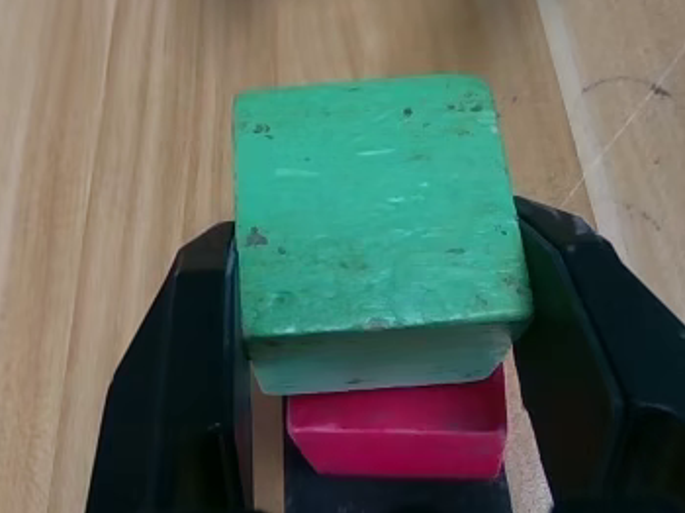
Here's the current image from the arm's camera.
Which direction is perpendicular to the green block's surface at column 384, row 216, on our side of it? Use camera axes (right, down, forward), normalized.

[0.02, -0.38, -0.93]

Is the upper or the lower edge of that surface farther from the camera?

the upper edge

